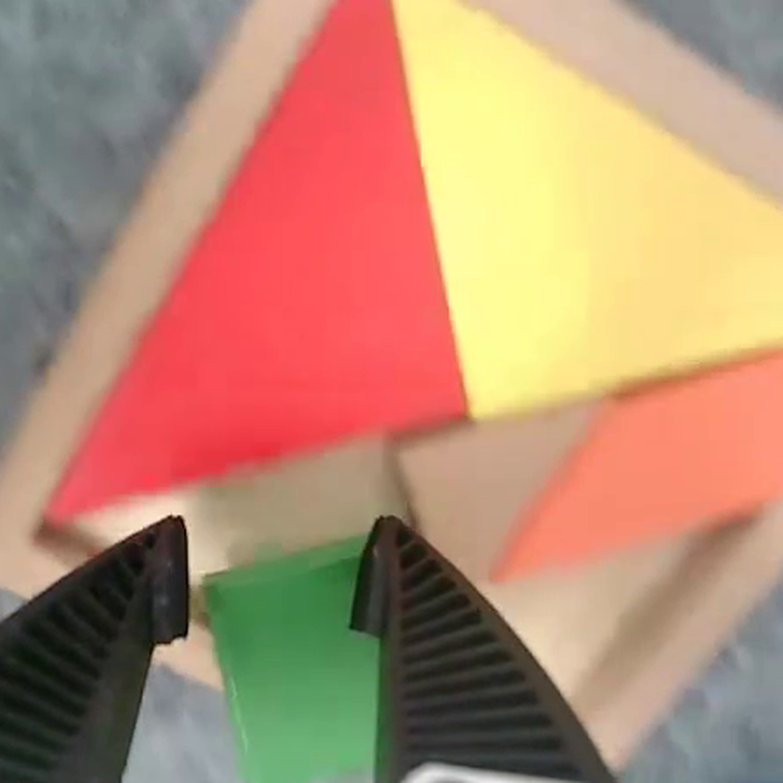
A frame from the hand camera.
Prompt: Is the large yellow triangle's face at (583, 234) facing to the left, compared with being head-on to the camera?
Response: No

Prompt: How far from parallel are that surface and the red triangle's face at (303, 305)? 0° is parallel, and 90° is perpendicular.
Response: 3°

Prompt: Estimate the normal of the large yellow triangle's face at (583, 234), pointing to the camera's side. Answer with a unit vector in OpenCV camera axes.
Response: (0.23, 0.19, -0.95)

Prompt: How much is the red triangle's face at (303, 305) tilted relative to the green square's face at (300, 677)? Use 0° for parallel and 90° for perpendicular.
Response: 4°

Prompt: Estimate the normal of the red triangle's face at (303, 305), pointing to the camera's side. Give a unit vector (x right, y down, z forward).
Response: (0.19, 0.23, -0.95)

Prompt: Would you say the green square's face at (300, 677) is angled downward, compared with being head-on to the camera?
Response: Yes

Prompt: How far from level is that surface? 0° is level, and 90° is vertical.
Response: 4°

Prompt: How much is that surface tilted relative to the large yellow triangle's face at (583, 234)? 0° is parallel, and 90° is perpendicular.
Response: 2°

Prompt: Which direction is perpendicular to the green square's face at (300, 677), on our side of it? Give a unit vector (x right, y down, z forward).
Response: (0.26, 0.22, -0.94)

